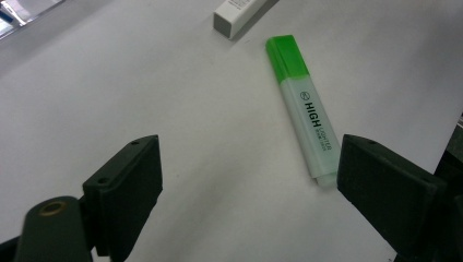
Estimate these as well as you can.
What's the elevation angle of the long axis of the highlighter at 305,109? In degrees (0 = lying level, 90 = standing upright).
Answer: 1 deg.
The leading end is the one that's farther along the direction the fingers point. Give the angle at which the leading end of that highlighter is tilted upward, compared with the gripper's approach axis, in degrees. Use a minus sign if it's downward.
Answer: 54
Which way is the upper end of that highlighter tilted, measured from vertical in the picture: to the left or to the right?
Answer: Left.
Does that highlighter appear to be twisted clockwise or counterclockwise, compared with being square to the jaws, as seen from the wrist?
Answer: CCW.
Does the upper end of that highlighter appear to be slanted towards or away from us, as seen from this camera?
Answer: Away.
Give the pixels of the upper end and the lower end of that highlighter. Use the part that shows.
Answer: 276,35 and 333,184
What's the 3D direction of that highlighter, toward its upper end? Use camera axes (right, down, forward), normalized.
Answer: x=-0.24, y=-0.92, z=0.31
